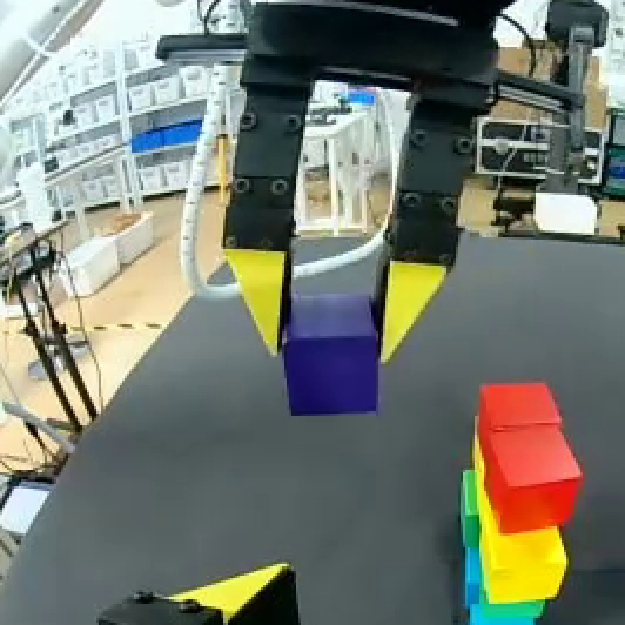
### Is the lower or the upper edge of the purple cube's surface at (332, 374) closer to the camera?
upper

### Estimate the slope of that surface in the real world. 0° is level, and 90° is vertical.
83°

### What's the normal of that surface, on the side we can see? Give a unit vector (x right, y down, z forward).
x=-0.03, y=0.36, z=-0.93

